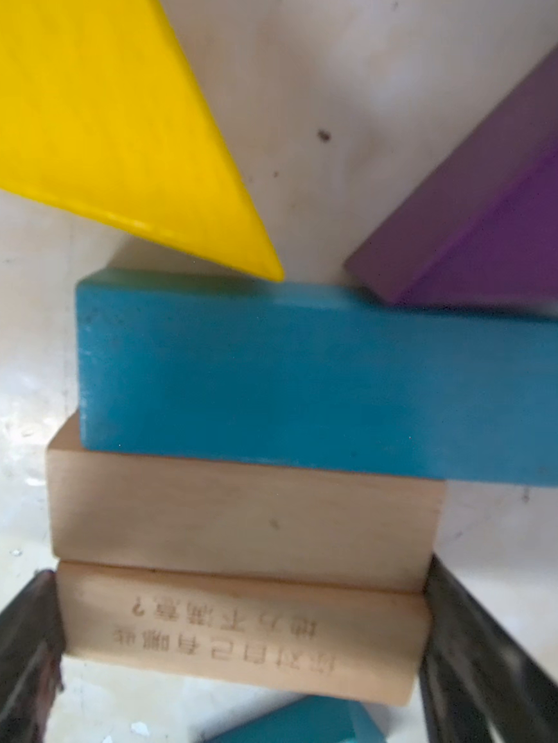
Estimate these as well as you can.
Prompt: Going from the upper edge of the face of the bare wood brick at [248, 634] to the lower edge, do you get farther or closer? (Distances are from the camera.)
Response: farther

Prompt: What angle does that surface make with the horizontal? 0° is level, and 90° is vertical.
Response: 2 deg

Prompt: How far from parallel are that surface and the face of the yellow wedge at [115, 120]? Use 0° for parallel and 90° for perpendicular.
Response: 3 deg

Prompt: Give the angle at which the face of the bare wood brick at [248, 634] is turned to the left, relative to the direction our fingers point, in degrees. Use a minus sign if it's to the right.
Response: 3

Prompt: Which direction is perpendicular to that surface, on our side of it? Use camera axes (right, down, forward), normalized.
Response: (0.03, 0.32, -0.95)

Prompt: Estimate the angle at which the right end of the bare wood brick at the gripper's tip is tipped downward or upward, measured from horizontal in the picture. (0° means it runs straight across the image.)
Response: 8 deg downward

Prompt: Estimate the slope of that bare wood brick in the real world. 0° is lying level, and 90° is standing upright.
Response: 1 deg

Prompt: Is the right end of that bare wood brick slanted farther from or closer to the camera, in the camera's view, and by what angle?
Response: 2 deg farther from the camera

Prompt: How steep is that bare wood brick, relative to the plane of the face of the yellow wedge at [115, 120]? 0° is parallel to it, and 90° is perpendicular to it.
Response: 0 deg

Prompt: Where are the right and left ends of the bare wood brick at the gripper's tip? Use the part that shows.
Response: [435, 662] and [48, 605]

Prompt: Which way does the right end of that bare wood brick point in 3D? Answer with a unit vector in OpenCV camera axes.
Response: (0.99, 0.11, 0.08)

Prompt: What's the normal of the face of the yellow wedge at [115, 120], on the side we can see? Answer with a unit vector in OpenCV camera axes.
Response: (0.03, 0.37, -0.93)

